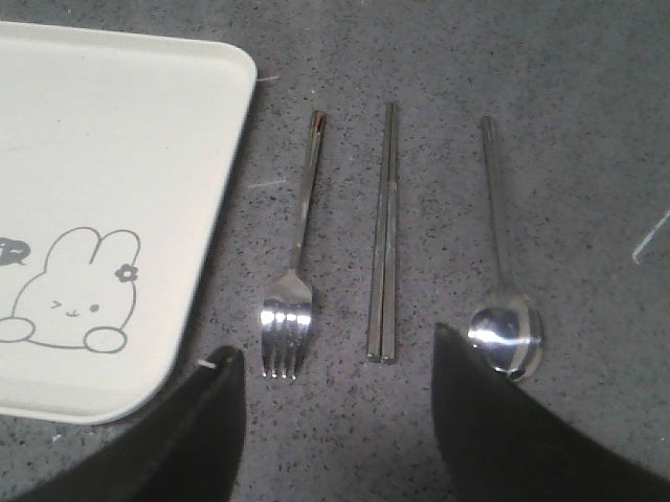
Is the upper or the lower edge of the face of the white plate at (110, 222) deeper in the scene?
Upper
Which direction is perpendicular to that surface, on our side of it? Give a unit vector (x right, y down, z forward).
x=0.03, y=-0.54, z=-0.84
